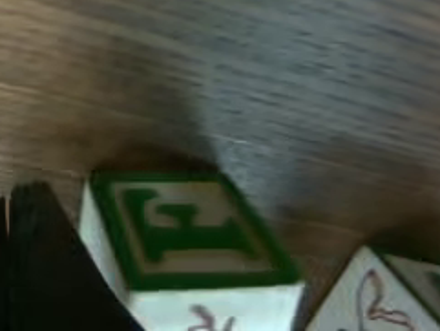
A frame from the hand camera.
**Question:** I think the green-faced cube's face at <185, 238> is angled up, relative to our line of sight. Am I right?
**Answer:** yes

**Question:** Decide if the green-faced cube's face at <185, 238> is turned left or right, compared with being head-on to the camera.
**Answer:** right

